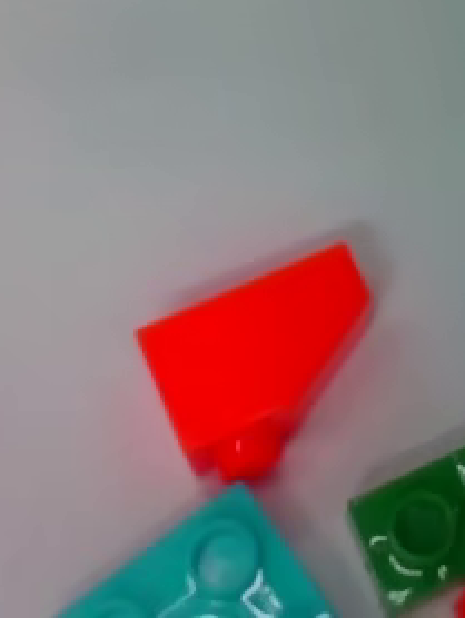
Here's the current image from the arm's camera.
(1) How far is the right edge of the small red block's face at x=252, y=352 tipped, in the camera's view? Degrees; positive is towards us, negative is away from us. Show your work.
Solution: Normal (right, down, forward): [-0.04, -0.27, -0.96]
Result: 2
